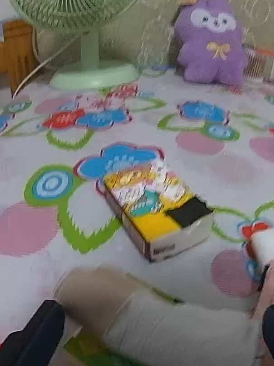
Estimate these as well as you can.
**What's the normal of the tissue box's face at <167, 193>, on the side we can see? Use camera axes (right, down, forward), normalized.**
(0.01, -0.80, -0.60)

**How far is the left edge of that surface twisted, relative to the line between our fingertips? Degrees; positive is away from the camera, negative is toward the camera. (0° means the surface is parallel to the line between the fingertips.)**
-3

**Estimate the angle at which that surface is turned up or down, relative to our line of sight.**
up by 51 degrees

